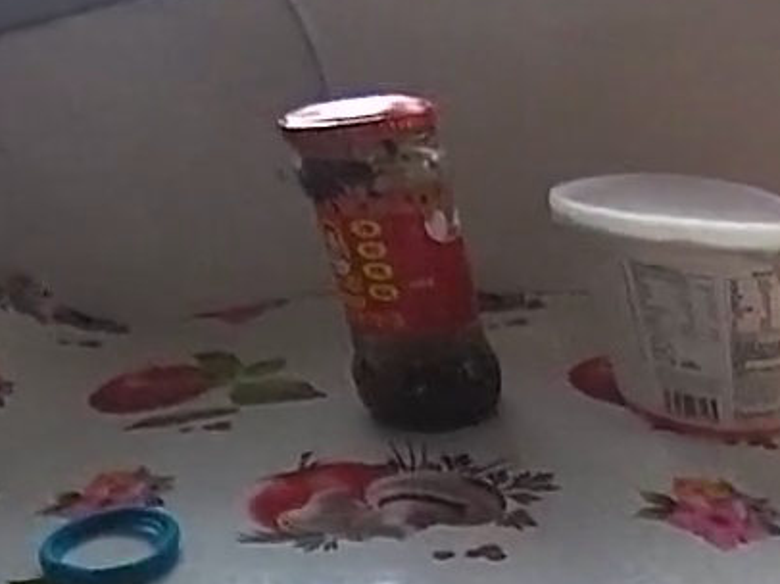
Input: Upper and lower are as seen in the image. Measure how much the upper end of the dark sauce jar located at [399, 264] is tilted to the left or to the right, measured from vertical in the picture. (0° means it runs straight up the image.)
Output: 15° to the left
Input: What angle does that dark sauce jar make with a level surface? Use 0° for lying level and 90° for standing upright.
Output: 89°
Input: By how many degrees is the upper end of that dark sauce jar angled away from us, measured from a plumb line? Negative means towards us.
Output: 1
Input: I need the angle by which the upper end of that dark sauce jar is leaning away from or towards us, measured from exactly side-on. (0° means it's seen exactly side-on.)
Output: 14° towards us
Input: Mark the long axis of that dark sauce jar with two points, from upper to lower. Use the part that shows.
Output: [347, 98] and [438, 433]
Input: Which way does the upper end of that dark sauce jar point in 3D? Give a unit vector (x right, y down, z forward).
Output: (-0.17, -0.95, -0.26)
